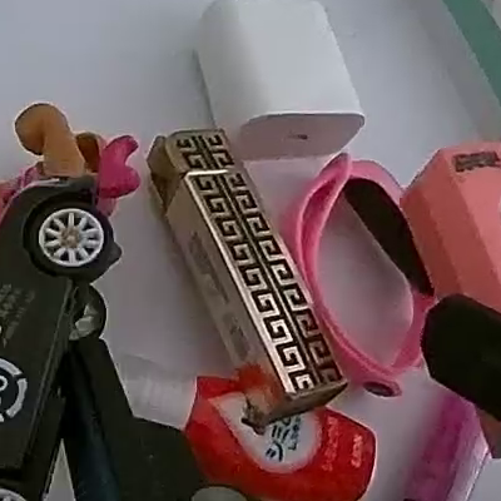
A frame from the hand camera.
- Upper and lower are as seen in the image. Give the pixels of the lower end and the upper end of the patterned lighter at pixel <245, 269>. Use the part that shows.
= <315, 408> and <168, 132>
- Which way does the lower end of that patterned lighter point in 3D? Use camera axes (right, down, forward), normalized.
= x=0.45, y=0.79, z=-0.42
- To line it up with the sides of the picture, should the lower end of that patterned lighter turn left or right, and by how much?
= Turn it left by 28 degrees.
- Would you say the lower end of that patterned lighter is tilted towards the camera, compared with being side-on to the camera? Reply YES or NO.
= YES
